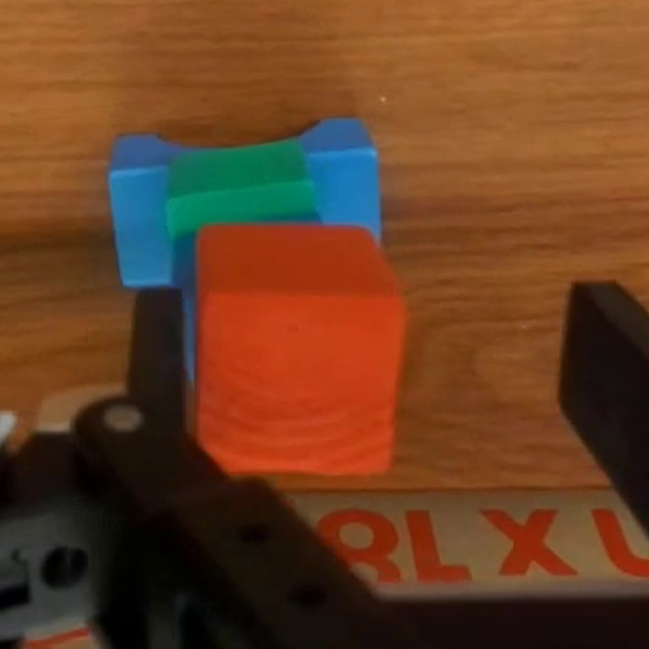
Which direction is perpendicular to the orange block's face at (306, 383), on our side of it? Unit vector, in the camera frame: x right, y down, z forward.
(0.00, 0.33, -0.94)
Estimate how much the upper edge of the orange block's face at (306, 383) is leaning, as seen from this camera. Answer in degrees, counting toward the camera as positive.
23
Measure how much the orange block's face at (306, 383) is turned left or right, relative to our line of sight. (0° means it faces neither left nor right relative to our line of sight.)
Left by 1°
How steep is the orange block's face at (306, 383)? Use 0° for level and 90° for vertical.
7°
